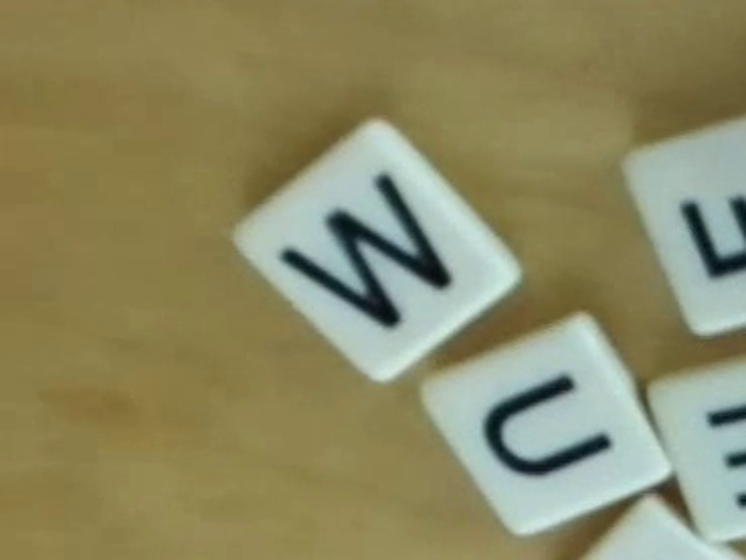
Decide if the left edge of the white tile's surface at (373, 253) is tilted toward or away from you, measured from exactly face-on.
away from me
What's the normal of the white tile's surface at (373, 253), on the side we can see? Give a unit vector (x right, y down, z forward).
x=-0.33, y=0.29, z=-0.90
